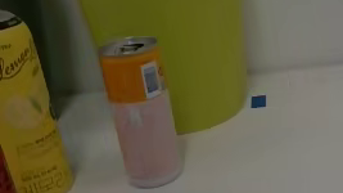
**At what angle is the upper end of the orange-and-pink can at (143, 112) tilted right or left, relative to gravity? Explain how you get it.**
Ends: upper (123, 38); lower (162, 185)
Axis, lower to upper (right, down, forward): (-0.21, -0.90, -0.38)
Up: (-0.17, -0.92, -0.36)
Result: left by 3°

